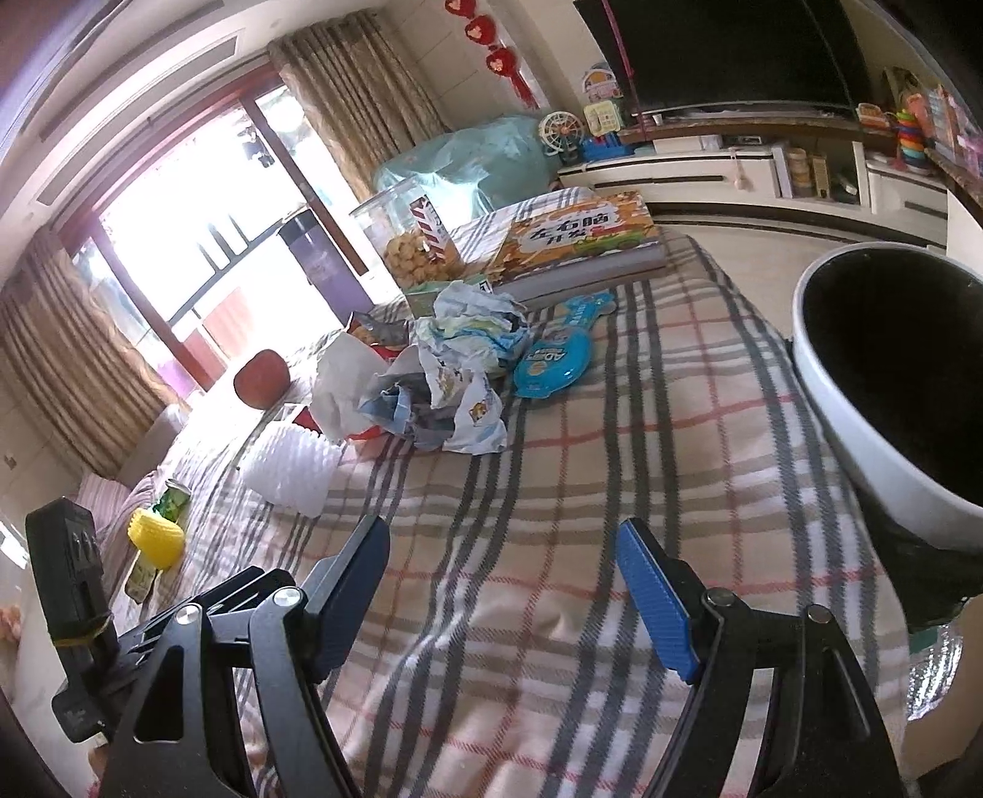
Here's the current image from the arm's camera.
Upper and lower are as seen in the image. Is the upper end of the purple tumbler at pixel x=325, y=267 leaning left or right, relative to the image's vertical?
left
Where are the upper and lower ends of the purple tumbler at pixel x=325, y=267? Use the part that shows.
x=292, y=217 and x=360, y=317
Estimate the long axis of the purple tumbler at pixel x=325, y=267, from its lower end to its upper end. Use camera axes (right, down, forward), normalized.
(-0.45, -0.73, -0.52)
